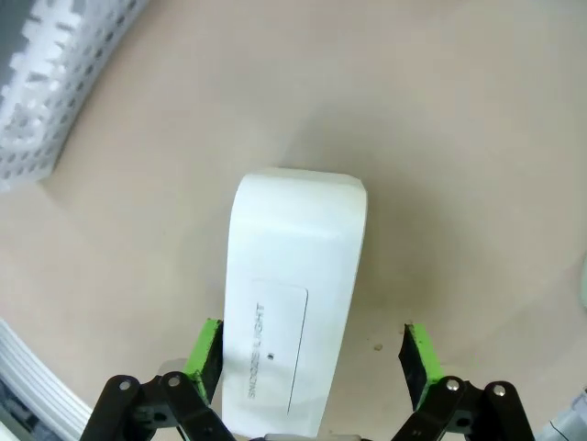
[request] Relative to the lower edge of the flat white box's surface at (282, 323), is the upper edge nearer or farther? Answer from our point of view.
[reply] Nearer
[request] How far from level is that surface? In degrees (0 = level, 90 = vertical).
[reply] 1 degree
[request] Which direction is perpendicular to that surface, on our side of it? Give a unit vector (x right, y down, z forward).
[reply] (-0.12, 0.22, -0.97)
